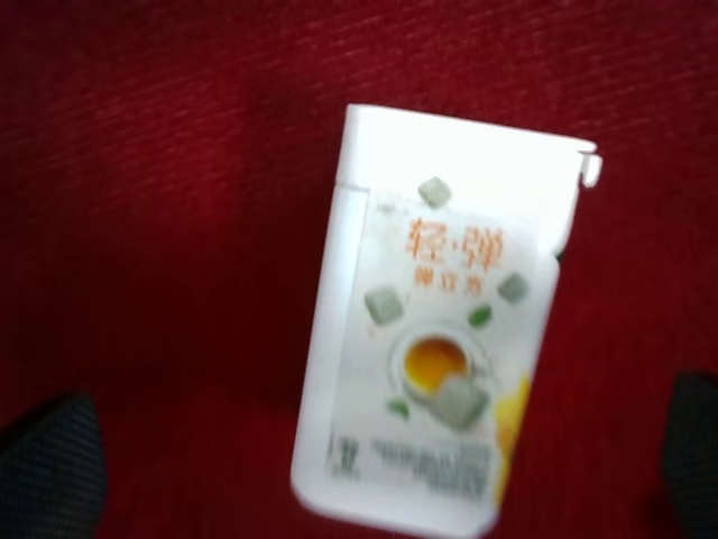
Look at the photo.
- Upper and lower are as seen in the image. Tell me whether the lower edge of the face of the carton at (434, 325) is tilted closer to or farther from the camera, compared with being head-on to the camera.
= farther
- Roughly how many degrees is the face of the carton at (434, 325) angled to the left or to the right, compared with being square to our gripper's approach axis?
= 5 degrees left
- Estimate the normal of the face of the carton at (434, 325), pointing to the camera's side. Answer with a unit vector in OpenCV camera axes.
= (-0.09, 0.22, -0.97)
